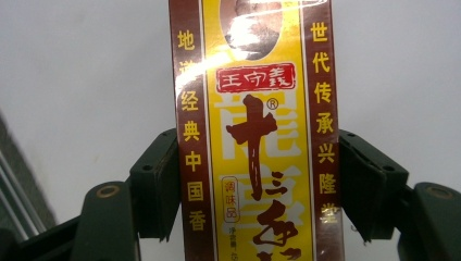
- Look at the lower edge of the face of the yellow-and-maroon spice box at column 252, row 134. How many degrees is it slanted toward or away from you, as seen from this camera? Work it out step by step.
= Normal (right, down, forward): [-0.04, -0.01, -1.00]
Result: 0°
